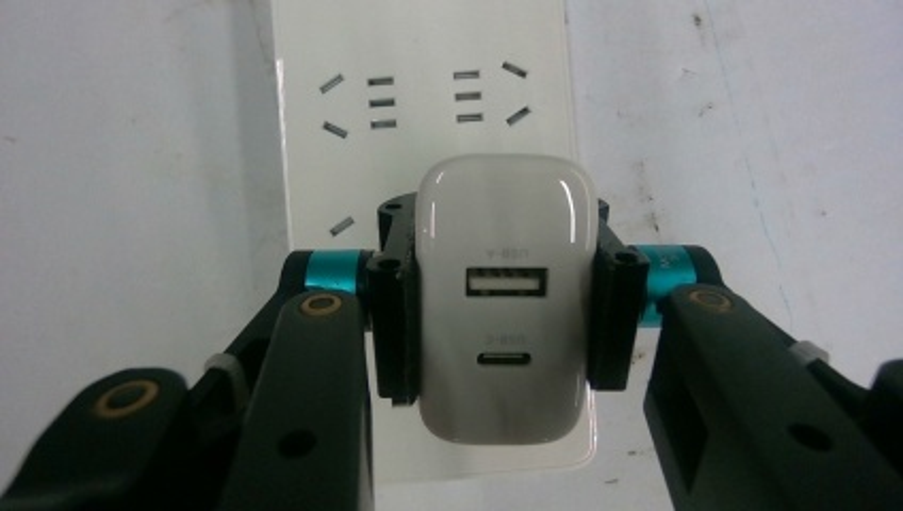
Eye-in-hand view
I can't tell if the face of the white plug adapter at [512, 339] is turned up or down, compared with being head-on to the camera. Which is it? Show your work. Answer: Normal (right, down, forward): (-0.02, 0.17, -0.99)
Result: down
